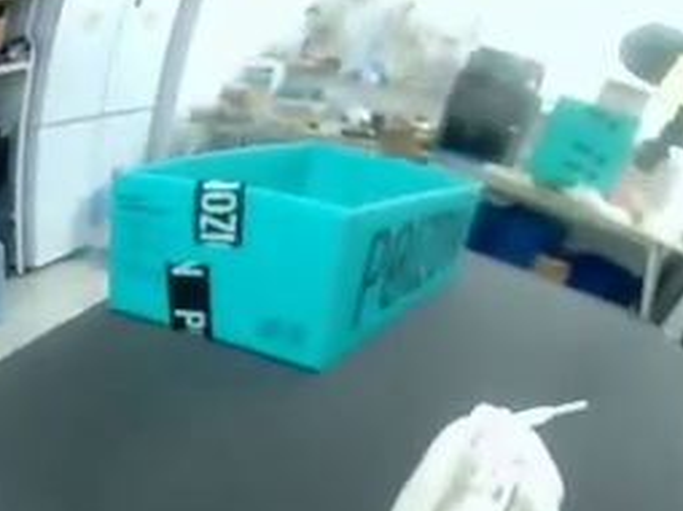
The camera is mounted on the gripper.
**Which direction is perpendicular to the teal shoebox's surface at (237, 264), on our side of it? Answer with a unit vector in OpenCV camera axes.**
[-0.45, 0.20, -0.87]

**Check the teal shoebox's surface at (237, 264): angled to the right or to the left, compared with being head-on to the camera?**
Left

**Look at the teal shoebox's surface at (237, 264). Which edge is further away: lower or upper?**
Lower

